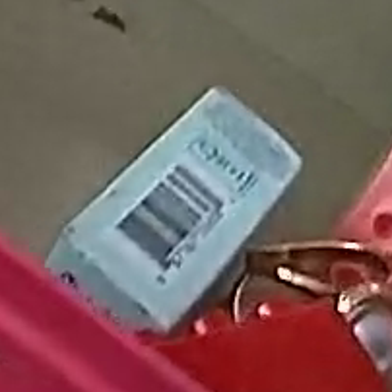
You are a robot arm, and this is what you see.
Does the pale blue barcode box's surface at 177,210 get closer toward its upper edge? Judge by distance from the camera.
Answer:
No
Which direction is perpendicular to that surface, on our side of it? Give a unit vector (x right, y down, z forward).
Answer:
x=0.47, y=-0.67, z=-0.58
